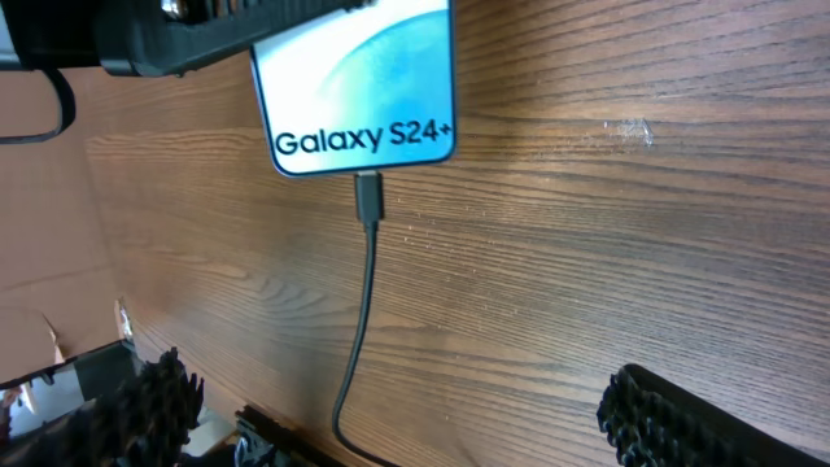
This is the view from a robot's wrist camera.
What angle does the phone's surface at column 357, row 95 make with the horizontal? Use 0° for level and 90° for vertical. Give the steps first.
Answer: Normal (right, down, forward): x=0.04, y=0.40, z=-0.92
Up: x=-0.59, y=0.24, z=-0.77
Result: 39°.
